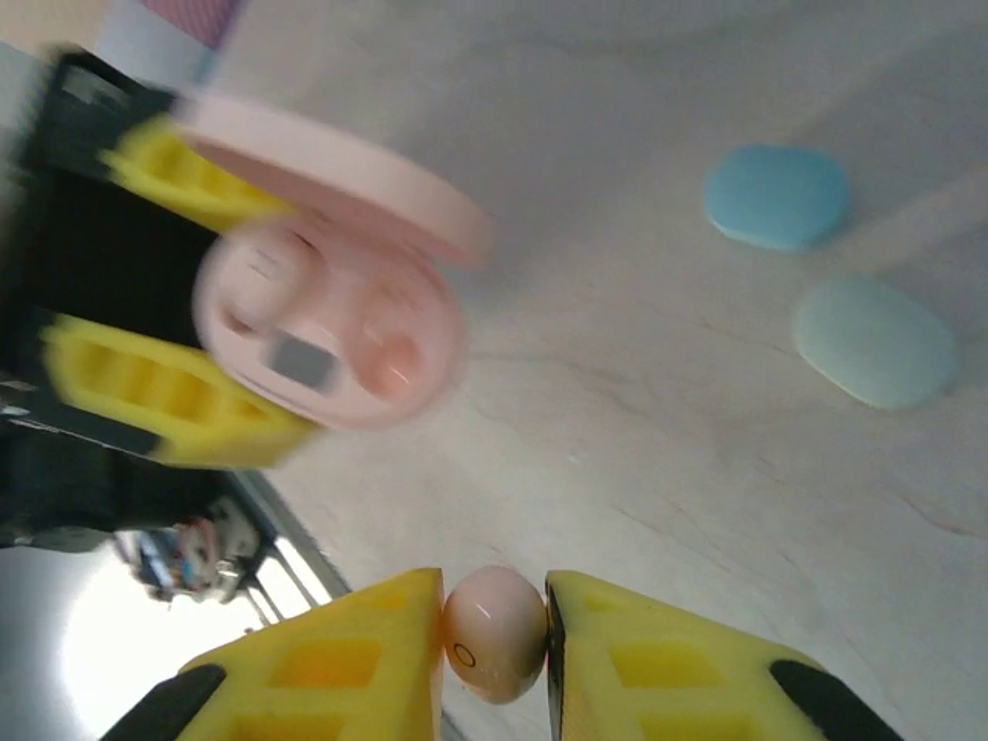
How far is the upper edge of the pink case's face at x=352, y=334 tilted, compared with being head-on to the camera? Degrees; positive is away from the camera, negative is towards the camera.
8
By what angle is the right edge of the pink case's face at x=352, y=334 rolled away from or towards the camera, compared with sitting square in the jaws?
6 deg towards the camera
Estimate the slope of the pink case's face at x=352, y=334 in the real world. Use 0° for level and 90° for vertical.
27 deg
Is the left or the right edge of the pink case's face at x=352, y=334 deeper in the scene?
the left edge
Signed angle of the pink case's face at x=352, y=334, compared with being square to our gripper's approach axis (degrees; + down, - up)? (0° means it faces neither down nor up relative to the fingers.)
-31
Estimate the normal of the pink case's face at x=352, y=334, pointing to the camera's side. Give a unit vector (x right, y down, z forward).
x=-0.10, y=-0.08, z=-0.99
